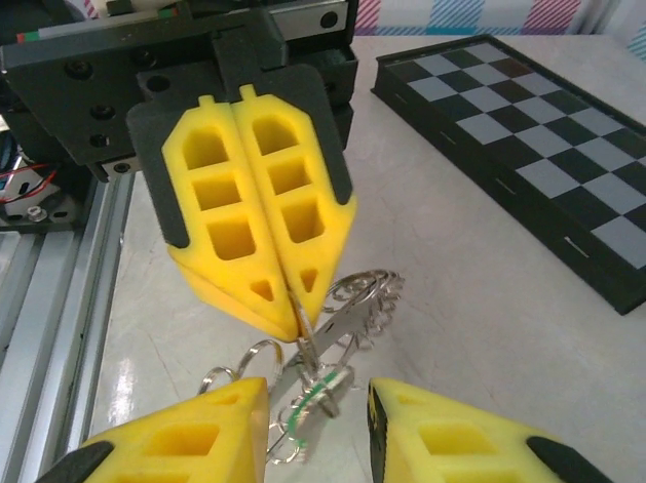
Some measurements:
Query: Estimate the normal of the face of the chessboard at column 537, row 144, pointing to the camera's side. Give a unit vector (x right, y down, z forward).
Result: x=0.07, y=-0.63, z=-0.77
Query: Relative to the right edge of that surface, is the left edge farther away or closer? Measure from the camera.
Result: closer
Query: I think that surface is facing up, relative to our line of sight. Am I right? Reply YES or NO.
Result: YES
